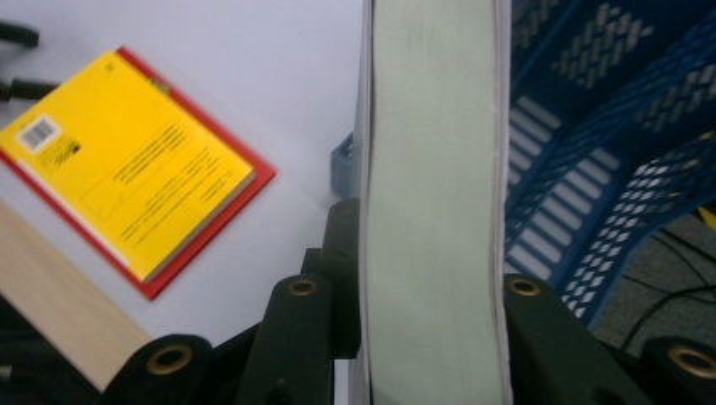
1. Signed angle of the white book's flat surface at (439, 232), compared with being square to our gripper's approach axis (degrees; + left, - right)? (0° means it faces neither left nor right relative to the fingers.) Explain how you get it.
Normal (right, down, forward): x=-0.04, y=-0.05, z=-1.00
Fingers: x=-0.01, y=-0.31, z=0.95
Result: 3
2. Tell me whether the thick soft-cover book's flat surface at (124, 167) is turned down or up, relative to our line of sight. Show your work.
Normal (right, down, forward): x=0.06, y=-0.28, z=-0.96
Result: up
